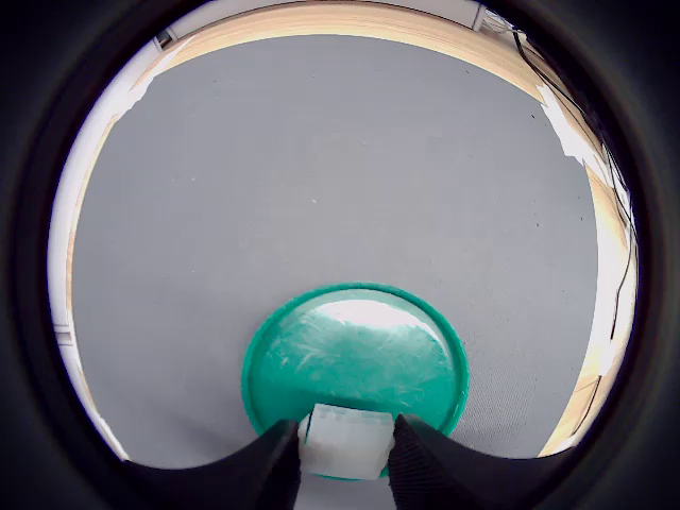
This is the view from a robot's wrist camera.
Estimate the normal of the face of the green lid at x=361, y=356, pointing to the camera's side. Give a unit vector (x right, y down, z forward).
(-0.04, -0.16, -0.99)
